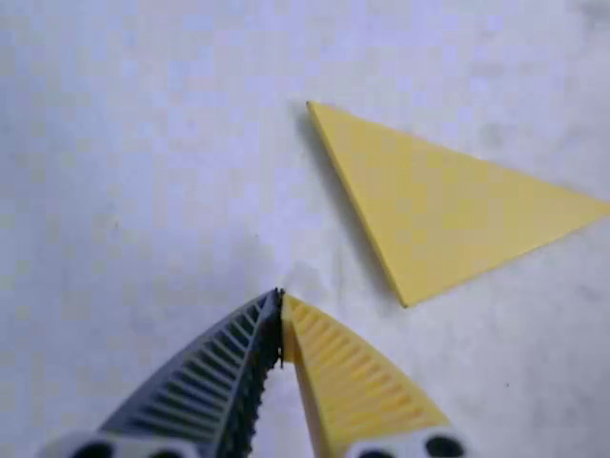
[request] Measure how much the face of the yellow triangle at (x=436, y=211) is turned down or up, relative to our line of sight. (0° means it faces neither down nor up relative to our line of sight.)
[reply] 6° up
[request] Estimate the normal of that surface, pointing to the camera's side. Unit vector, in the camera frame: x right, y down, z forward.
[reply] [-0.02, -0.07, -1.00]
